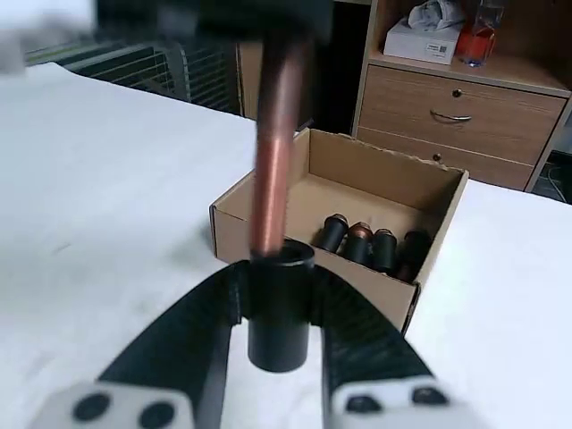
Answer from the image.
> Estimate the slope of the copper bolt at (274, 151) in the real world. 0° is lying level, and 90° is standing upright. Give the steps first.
Ends: upper (285, 37); lower (263, 256)
Axis, lower to upper (right, down, forward): (0.11, -0.91, -0.39)
Up: (0.03, -0.80, -0.60)
Result: 75°
